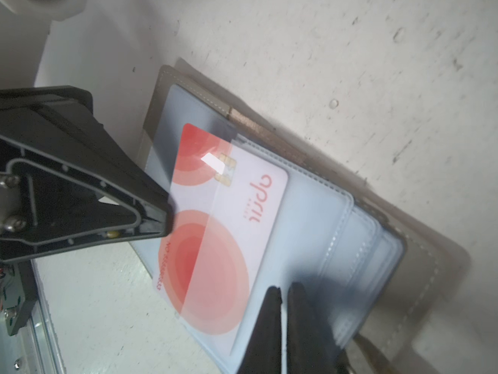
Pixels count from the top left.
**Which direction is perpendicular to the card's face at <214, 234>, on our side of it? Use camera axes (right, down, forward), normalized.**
x=-0.57, y=0.11, z=-0.81

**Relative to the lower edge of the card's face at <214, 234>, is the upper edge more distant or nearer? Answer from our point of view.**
nearer

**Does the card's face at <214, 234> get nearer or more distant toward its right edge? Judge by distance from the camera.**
nearer

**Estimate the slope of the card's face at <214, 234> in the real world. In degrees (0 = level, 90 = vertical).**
4 degrees

